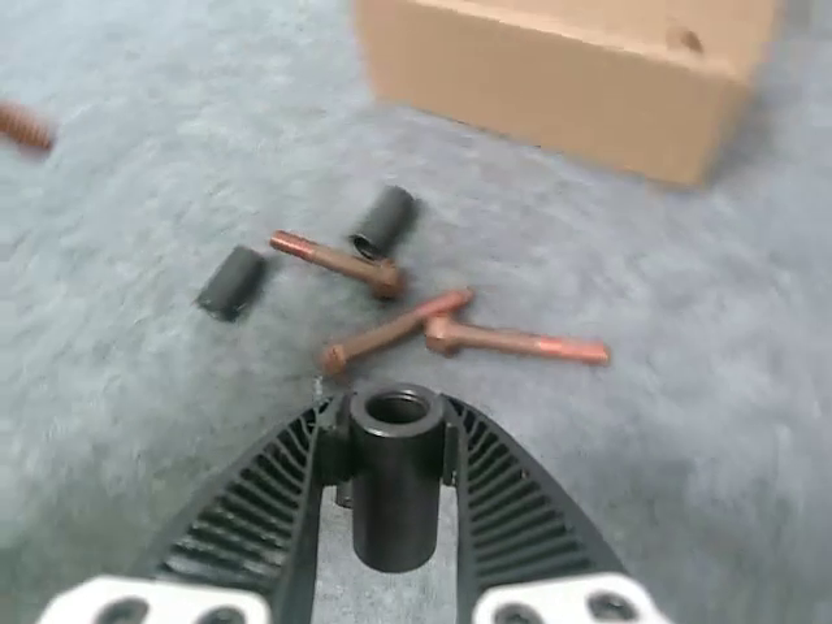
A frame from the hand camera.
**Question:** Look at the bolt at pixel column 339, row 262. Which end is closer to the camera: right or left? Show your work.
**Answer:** Ends: right column 404, row 286; left column 271, row 236
Axis, left to right (right, down, forward): (0.84, 0.33, -0.44)
Result: right

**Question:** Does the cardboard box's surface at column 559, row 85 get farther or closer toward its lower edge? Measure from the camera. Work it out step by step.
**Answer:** Normal (right, down, forward): (-0.50, 0.79, -0.37)
Result: farther

